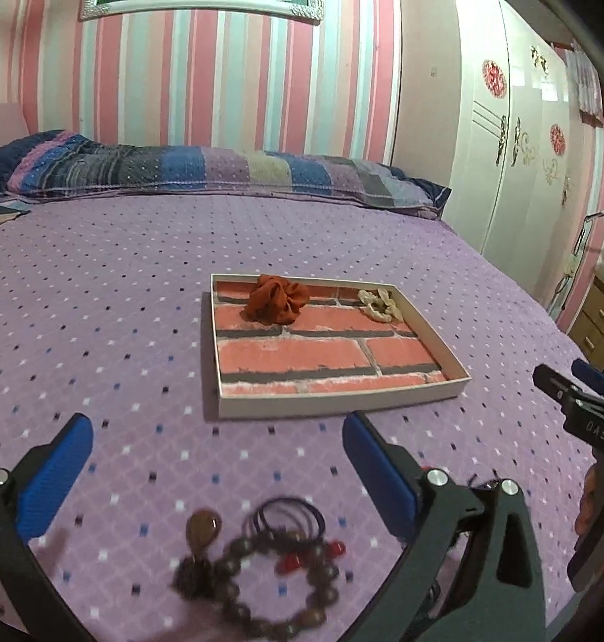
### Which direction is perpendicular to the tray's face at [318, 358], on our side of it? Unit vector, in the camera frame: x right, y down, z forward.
[0.22, -0.81, -0.55]

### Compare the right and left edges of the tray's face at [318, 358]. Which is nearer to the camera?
left

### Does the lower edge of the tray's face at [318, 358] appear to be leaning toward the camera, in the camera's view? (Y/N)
Y

